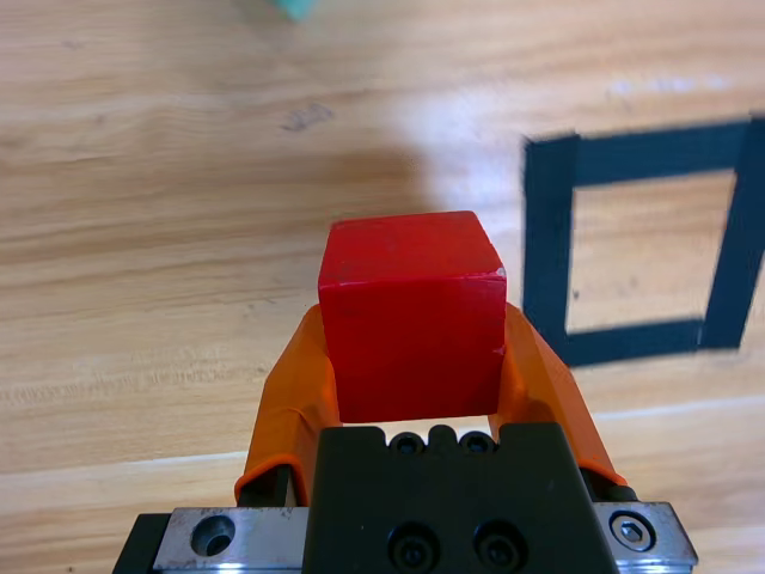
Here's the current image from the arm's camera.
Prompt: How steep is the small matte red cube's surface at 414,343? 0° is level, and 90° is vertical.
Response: 5 deg

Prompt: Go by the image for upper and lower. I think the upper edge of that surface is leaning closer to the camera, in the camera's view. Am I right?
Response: Yes

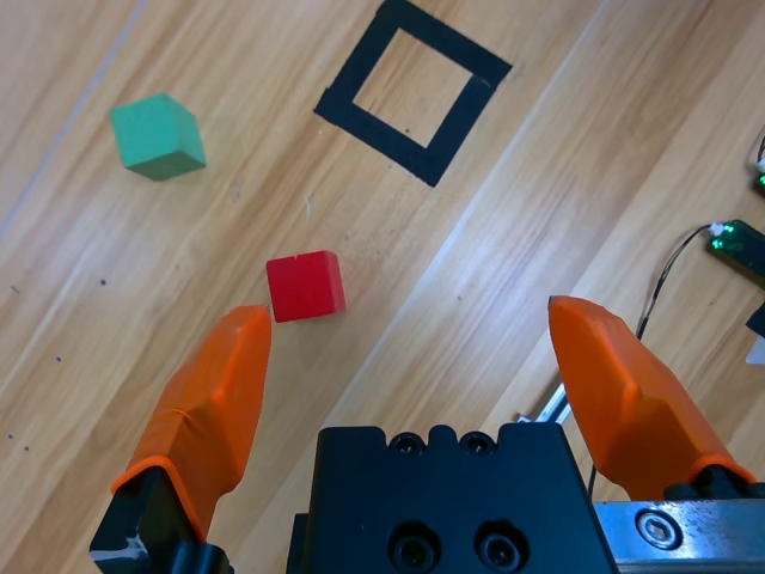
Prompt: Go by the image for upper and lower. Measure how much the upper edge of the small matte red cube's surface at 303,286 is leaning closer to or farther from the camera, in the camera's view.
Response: 3 deg closer

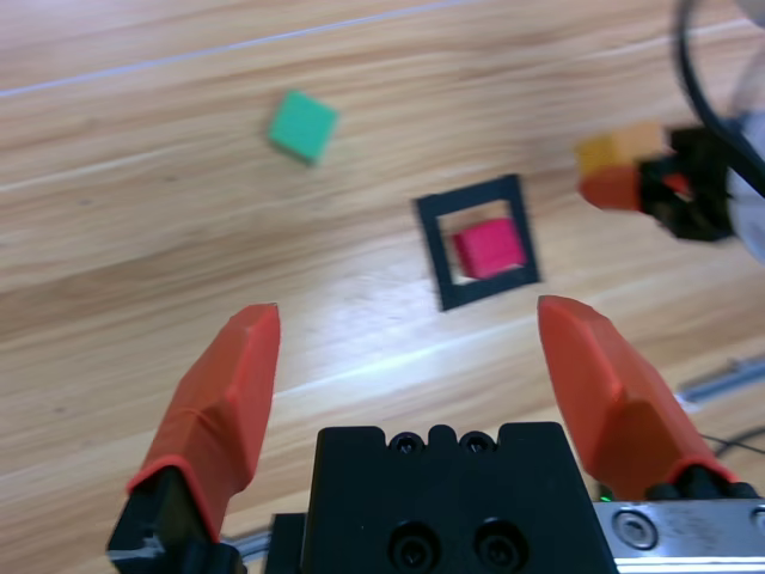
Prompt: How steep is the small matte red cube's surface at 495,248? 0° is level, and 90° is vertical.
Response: 2 deg

